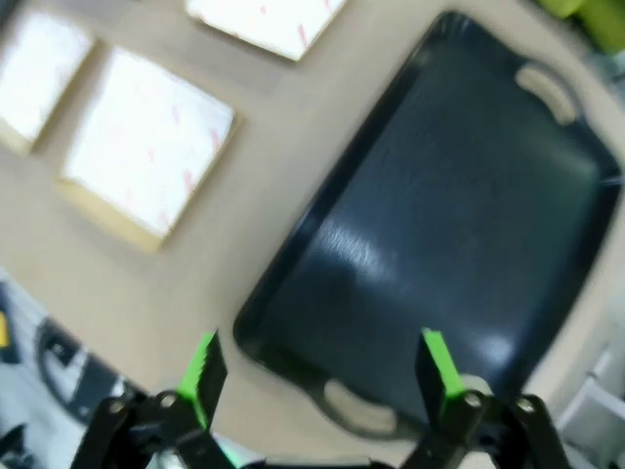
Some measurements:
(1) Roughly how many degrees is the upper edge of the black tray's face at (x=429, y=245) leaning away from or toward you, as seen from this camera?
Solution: 5 deg toward
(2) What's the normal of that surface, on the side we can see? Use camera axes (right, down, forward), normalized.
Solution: x=0.05, y=0.05, z=-1.00
